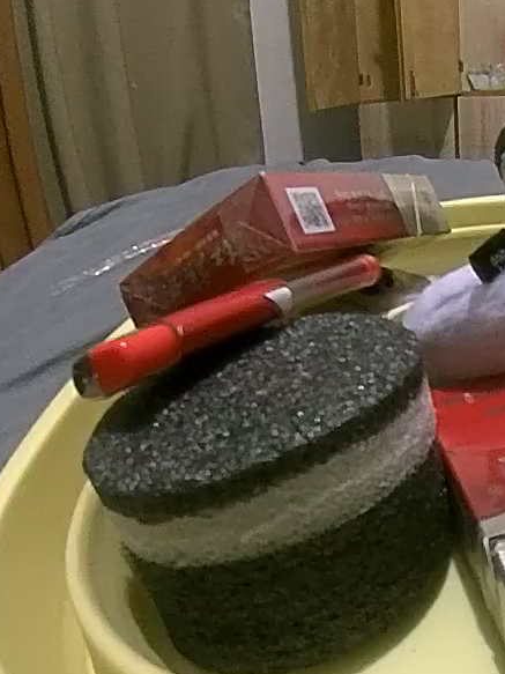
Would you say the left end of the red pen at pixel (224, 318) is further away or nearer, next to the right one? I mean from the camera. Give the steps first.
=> Ends: left (75, 386); right (380, 265)
Axis, right to left (right, down, forward): x=-0.65, y=0.26, z=-0.71
Result: nearer
